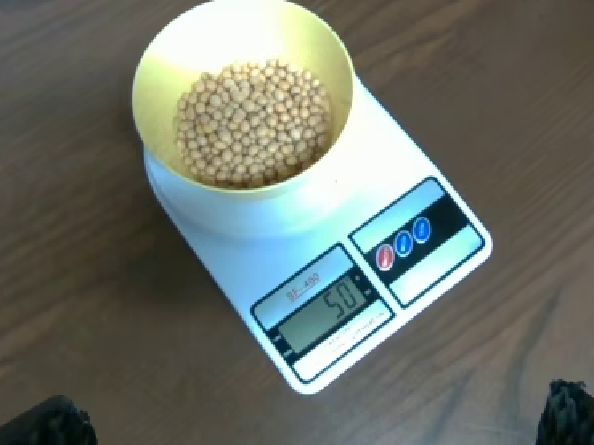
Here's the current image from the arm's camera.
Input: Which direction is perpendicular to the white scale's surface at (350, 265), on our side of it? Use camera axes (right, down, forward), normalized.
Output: [0.03, -0.24, -0.97]
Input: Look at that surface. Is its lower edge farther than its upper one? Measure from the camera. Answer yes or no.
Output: no
